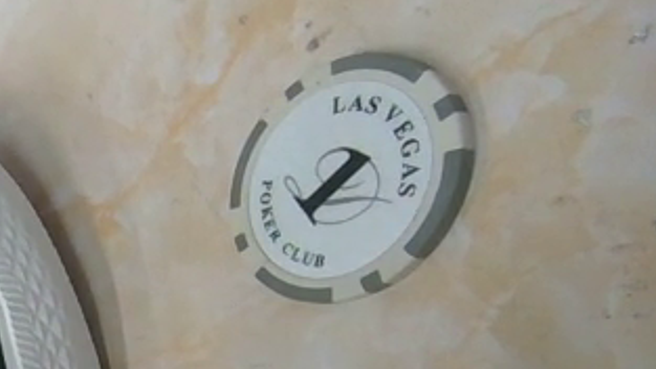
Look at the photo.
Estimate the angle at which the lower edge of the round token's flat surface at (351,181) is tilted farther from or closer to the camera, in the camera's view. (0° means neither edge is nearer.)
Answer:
Closer by 9°.
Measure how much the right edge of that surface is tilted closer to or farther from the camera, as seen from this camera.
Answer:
Closer by 33°.
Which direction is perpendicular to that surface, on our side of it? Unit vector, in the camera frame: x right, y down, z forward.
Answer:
(-0.56, -0.12, -0.82)
